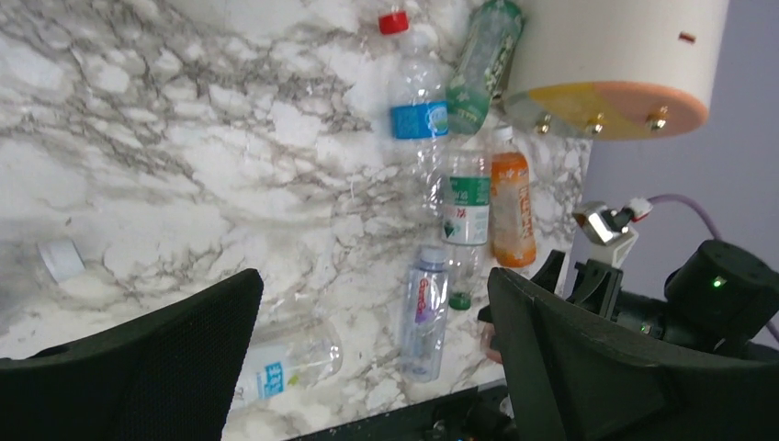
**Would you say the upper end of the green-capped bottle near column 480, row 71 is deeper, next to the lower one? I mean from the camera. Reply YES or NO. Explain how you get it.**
Ends: upper column 506, row 0; lower column 457, row 133
Axis, lower to upper (right, down, forward): (0.36, -0.92, 0.15)
Result: YES

